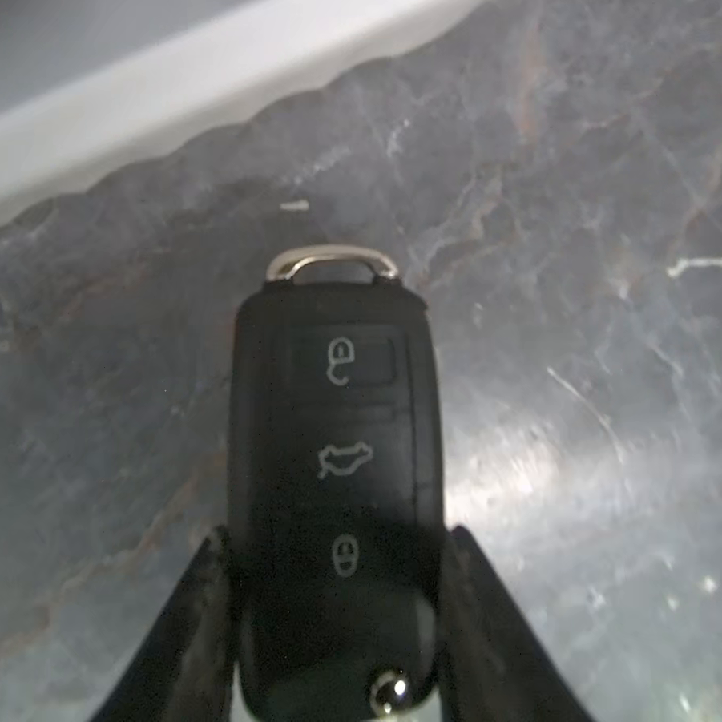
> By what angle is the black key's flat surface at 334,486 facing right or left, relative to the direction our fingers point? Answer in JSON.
{"direction": "right", "degrees": 3}
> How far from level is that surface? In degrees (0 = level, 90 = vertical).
14 degrees
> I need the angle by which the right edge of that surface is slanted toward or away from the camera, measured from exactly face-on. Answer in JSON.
{"direction": "away", "degrees": 2}
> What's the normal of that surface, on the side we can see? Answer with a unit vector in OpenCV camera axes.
[0.09, 0.00, -1.00]
